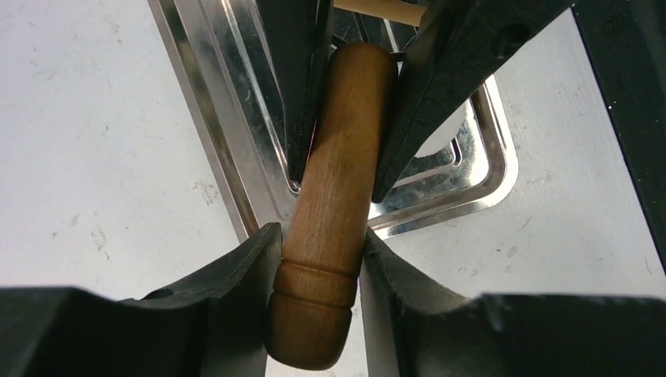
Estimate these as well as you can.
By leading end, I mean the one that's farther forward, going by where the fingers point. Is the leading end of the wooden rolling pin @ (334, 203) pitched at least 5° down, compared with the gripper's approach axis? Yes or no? no
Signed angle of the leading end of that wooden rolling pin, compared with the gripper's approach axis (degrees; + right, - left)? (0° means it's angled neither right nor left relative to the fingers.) 13
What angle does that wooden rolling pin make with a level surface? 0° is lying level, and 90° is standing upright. 21°
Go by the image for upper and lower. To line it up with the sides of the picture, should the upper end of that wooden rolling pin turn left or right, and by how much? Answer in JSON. {"turn": "left", "degrees": 12}
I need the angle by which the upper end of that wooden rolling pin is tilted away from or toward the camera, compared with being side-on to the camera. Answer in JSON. {"direction": "away", "degrees": 11}
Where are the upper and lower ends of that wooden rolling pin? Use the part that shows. (367, 43) and (300, 368)
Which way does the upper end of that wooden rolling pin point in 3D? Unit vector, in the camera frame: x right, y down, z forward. (0.20, -0.96, 0.20)
